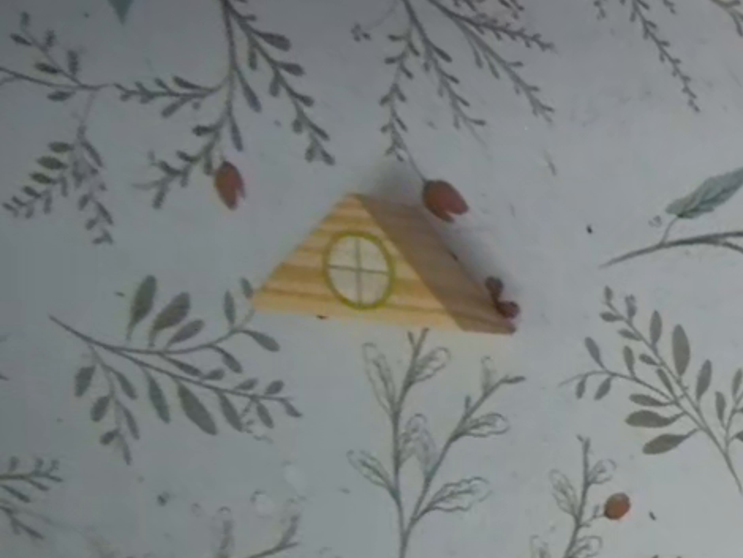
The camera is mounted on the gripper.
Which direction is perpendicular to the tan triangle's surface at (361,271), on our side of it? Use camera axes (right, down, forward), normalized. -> (-0.75, -0.02, -0.66)
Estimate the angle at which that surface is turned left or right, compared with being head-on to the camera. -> 49 degrees left
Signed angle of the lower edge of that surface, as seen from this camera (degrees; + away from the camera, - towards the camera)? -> -2
